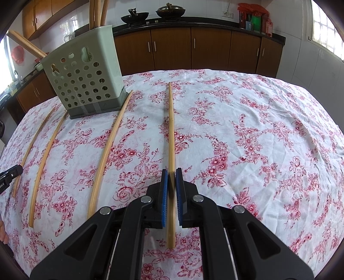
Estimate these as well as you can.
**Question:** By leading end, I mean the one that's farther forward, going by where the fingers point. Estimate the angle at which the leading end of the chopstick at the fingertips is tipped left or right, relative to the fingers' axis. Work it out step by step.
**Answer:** Ends: upper (171, 82); lower (171, 248)
Axis, lower to upper (right, down, forward): x=0.00, y=-0.75, z=0.66
Fingers: x=0.00, y=-0.26, z=0.97
Result: 0 degrees

